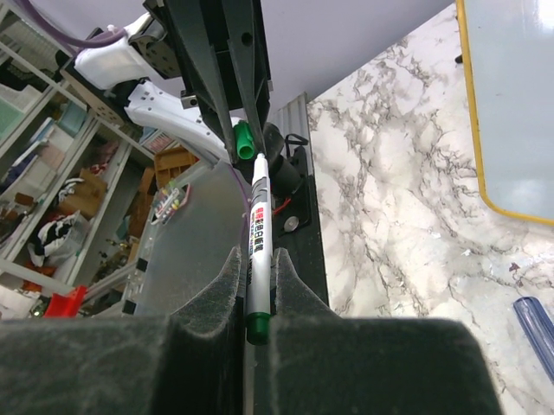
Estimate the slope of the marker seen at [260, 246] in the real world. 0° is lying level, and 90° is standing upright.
10°

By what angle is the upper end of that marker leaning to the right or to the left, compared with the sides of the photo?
1° right

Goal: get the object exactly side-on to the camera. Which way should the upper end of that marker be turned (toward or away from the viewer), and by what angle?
turn it 56° toward the viewer

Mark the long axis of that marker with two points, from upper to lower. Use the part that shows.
[262, 153] and [257, 344]

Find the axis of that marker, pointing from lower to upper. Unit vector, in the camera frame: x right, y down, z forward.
x=-0.03, y=-0.54, z=0.84

